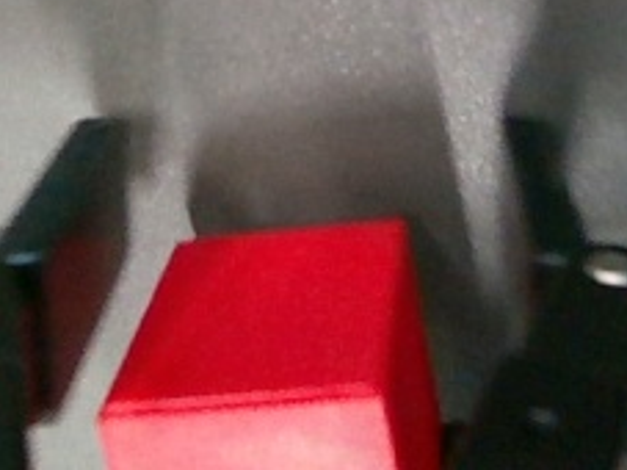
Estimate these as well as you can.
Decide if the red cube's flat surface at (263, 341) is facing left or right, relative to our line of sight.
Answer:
Left
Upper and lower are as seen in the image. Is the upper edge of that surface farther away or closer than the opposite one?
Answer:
Farther away
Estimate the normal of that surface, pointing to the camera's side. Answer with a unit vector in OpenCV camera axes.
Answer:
[-0.15, -0.84, -0.53]
